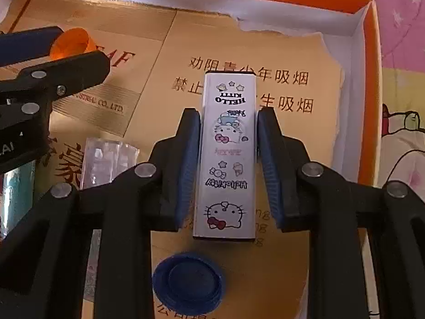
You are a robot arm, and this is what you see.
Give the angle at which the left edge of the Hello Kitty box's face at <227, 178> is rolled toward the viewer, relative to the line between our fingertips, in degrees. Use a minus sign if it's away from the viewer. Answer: -4
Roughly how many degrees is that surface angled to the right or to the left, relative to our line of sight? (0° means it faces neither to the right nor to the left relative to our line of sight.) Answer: 4° left
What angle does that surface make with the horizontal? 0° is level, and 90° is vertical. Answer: 1°
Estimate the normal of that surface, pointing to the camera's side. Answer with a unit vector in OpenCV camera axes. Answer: (-0.12, -0.16, -0.98)
